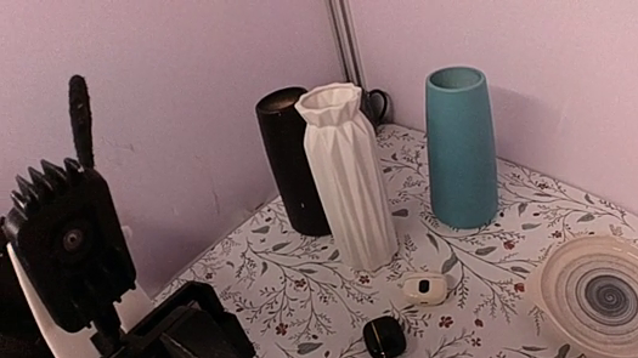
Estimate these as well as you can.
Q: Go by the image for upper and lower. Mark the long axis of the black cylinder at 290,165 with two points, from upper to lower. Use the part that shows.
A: 271,91 and 311,239
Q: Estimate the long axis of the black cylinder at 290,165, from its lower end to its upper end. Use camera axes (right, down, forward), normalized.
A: x=-0.20, y=-0.83, z=-0.52
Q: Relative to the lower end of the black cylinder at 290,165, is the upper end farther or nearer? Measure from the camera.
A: nearer
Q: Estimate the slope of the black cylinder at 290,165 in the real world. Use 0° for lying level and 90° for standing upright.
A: 85°
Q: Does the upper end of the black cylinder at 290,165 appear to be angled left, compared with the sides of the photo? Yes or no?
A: yes
